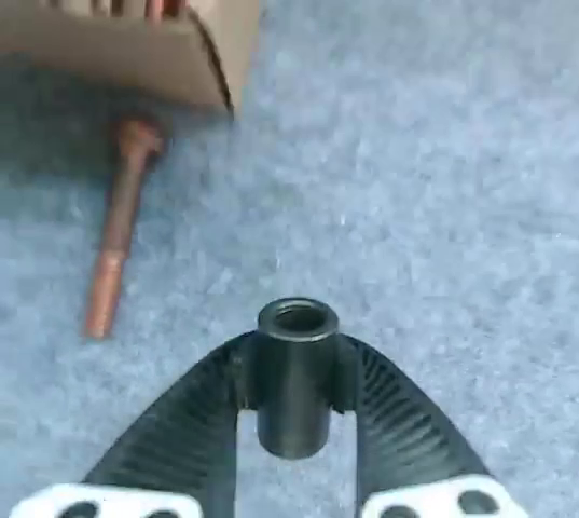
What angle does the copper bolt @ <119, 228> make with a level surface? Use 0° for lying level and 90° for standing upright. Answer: 2 degrees
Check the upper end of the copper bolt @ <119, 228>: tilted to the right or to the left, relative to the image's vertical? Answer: to the right
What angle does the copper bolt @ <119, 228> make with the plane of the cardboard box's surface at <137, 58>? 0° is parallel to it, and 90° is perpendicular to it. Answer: 80 degrees
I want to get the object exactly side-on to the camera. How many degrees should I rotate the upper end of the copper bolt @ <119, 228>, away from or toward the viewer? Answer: turn it 7 degrees away from the viewer
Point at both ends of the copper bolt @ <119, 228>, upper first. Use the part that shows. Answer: <142, 120> and <95, 338>
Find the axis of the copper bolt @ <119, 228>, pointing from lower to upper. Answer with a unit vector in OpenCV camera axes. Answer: [0.23, -0.97, -0.11]
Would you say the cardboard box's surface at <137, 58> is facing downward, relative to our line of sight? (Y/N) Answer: Y
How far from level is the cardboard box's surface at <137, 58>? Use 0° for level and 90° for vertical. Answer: 81 degrees
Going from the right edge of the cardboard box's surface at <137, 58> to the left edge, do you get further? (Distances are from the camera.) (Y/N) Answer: Y
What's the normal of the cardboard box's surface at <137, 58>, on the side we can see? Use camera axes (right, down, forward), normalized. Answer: [-0.24, 0.97, -0.07]
